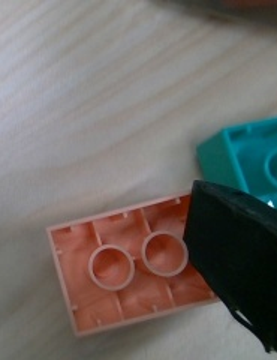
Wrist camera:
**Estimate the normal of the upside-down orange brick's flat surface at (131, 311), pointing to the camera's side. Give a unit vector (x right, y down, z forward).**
x=0.18, y=-0.18, z=-0.97

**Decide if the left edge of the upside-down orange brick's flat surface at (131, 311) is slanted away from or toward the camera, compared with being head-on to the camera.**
Toward.

